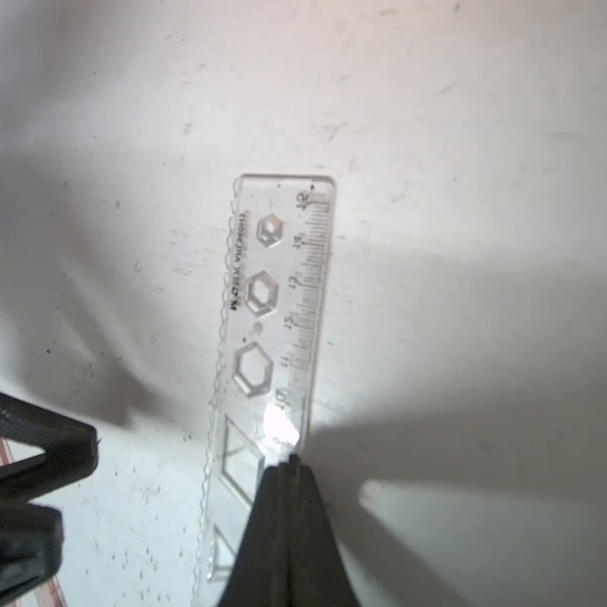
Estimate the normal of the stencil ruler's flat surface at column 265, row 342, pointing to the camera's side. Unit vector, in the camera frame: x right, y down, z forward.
x=-0.42, y=0.10, z=-0.90
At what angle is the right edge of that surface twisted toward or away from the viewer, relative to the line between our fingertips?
28 deg toward.
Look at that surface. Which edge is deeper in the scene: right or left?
Left.
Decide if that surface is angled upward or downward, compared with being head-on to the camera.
Down.
